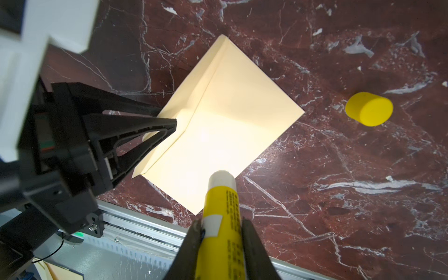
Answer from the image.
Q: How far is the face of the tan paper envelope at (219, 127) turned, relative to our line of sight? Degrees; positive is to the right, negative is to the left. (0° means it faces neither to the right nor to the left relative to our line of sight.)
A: -10
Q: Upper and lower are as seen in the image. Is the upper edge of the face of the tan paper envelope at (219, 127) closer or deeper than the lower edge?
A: closer
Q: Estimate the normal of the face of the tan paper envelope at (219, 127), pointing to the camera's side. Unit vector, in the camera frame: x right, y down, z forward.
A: (-0.13, 0.43, -0.89)
